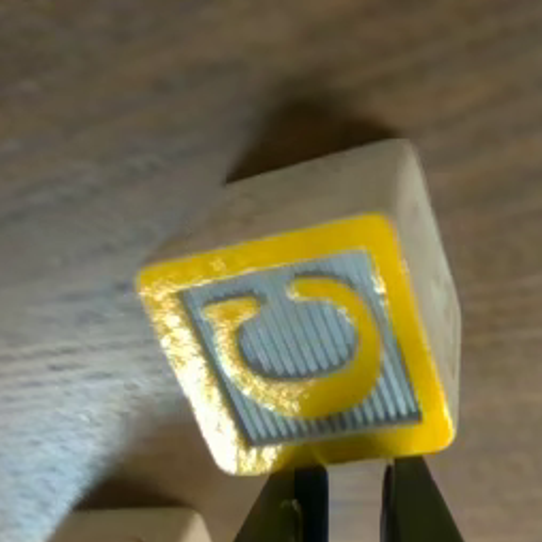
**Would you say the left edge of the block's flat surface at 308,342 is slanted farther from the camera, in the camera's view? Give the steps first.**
Normal (right, down, forward): x=-0.26, y=0.32, z=-0.91
Result: Yes.

